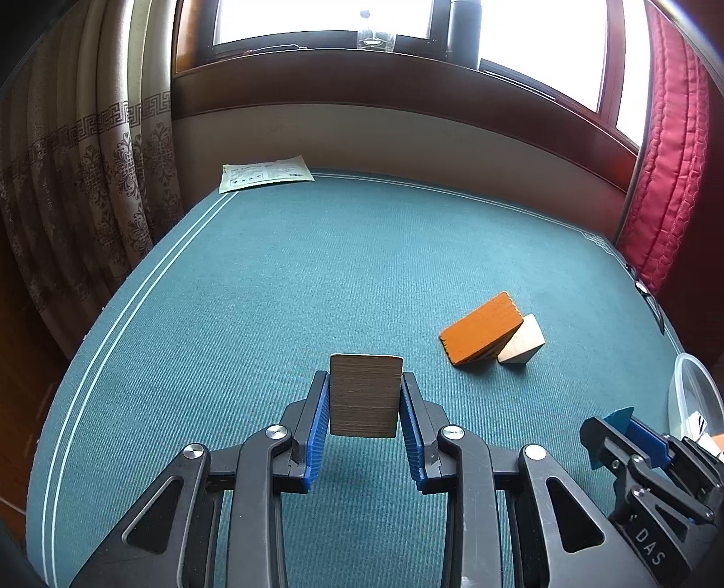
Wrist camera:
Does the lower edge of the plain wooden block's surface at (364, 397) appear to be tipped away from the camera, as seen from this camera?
Yes.

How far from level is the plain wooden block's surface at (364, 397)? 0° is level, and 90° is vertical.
53°.

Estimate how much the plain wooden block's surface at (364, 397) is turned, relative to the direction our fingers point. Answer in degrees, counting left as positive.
0

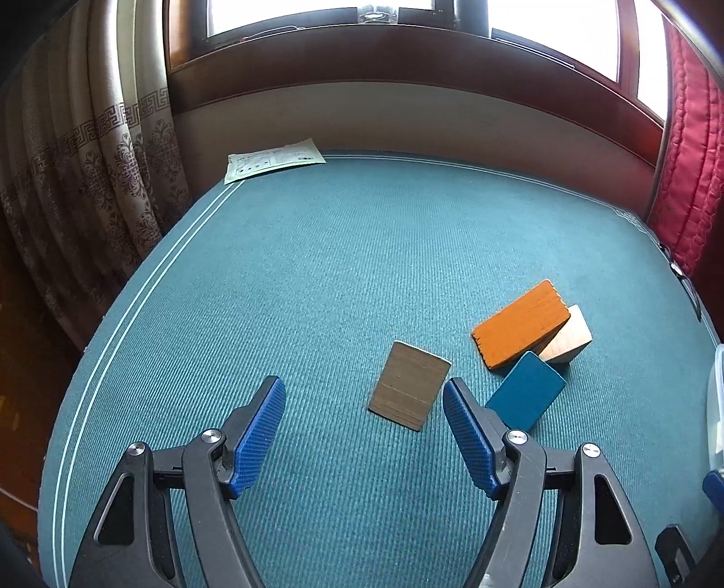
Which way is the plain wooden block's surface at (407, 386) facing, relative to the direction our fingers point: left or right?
Left.

